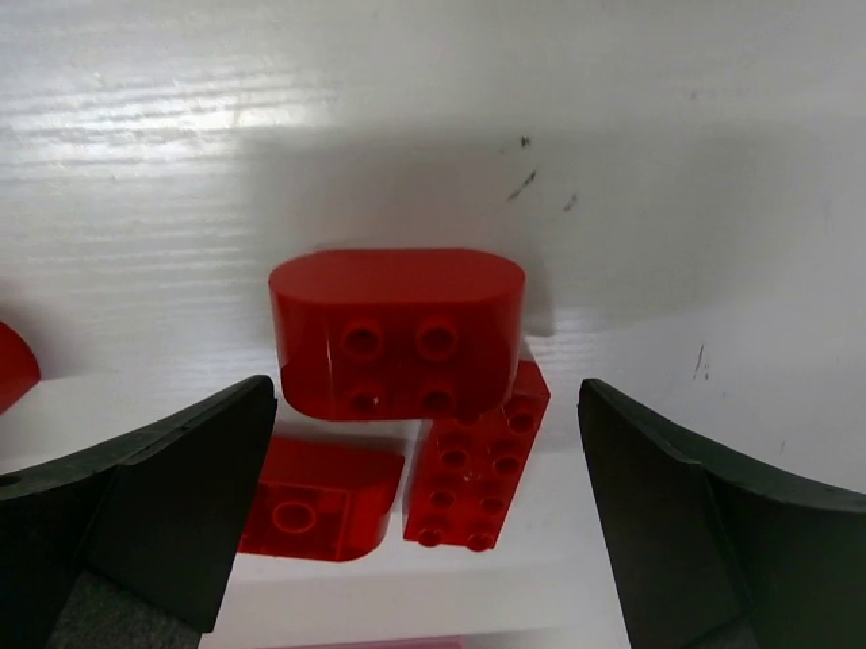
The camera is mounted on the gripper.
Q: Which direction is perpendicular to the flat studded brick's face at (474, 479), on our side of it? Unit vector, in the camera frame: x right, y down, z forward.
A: [0.06, 0.43, -0.90]
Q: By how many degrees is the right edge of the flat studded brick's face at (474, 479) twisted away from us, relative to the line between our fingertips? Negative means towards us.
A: 5
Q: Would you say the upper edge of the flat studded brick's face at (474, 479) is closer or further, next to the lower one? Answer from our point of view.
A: closer
